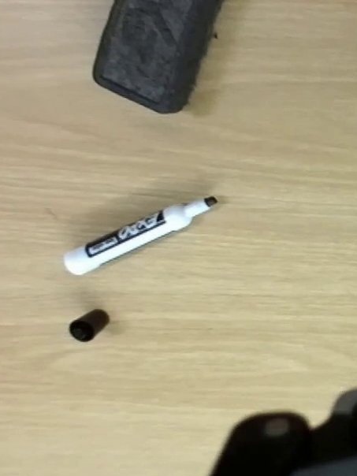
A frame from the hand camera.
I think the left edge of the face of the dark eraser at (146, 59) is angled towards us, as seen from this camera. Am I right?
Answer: no
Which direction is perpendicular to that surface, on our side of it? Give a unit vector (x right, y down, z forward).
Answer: [-0.37, 0.29, -0.88]
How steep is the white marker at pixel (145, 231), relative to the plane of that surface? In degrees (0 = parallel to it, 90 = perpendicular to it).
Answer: 2°
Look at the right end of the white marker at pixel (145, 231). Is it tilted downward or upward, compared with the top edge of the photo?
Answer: up
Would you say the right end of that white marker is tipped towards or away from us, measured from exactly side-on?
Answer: towards
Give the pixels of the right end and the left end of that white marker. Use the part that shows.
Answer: (215, 198) and (66, 267)
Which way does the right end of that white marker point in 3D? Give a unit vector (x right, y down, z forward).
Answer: [0.80, -0.42, -0.43]
